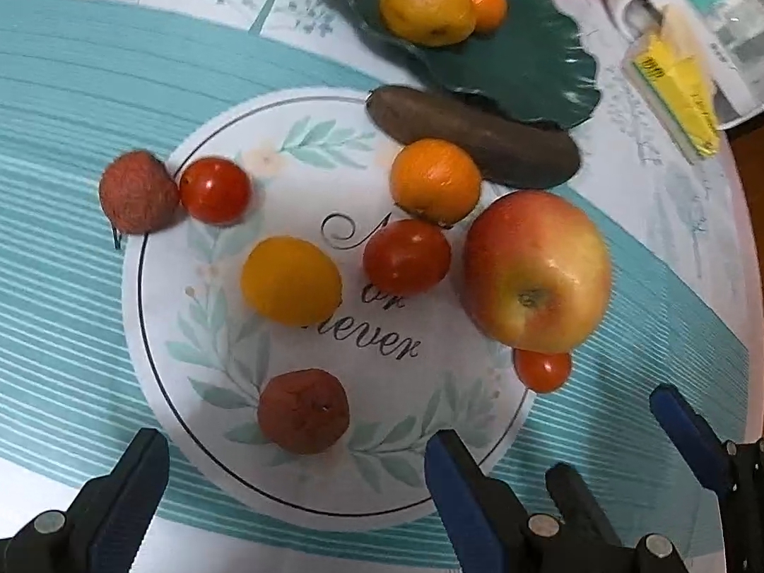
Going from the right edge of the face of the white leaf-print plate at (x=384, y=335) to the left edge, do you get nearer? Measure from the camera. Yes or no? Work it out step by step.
Normal (right, down, forward): x=0.42, y=-0.24, z=-0.88
Result: Yes.
